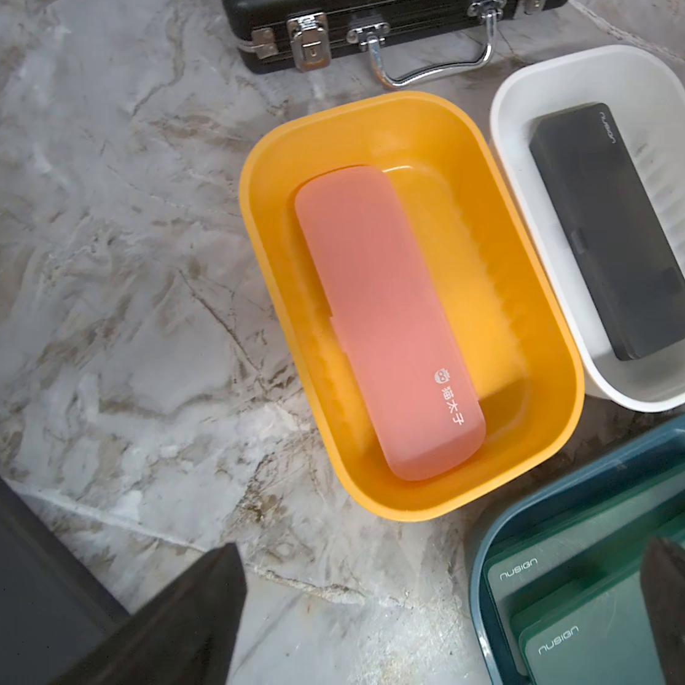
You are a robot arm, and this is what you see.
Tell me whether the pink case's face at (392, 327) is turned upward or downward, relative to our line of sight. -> upward
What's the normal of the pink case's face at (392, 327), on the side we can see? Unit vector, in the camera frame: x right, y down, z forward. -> x=-0.08, y=-0.17, z=-0.98
